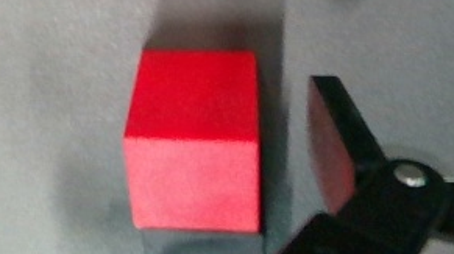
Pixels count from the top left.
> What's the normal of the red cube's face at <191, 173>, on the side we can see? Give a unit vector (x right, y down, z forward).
(-0.02, 0.67, -0.74)
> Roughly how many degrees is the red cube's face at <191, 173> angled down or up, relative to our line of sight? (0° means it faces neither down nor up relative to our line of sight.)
46 degrees down
